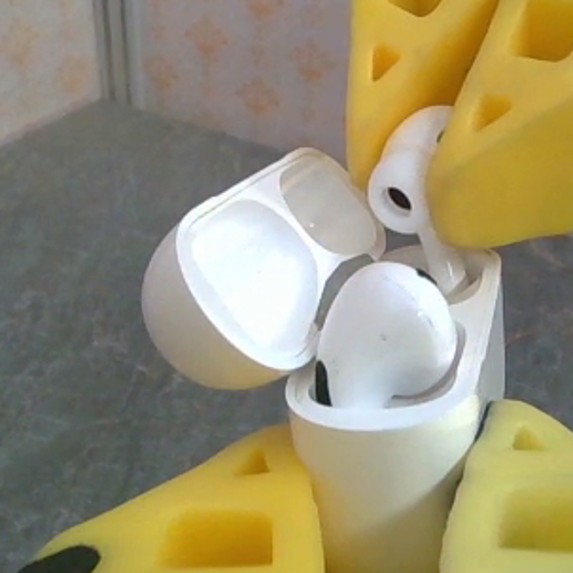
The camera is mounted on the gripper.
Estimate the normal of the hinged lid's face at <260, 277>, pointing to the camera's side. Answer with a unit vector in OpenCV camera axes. [0.70, -0.49, -0.52]
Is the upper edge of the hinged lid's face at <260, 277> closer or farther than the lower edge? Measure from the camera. farther
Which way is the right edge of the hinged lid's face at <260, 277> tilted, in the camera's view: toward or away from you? away from me
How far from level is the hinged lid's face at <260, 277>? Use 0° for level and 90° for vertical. 43°
